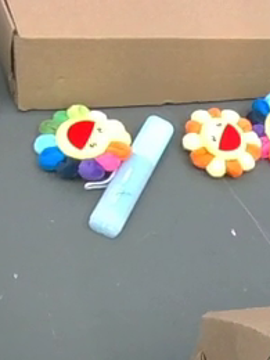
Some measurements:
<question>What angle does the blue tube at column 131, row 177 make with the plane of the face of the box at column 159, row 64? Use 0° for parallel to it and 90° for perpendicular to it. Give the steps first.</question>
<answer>Ends: upper column 164, row 119; lower column 100, row 234
Axis, lower to upper (right, down, forward): [0.40, -0.69, 0.61]
Other normal: [0.31, 0.69, -0.65]
Result: 48°</answer>
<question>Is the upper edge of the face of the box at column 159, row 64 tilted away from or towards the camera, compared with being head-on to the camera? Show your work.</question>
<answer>Normal (right, down, forward): [0.31, 0.69, -0.65]
Result: towards</answer>
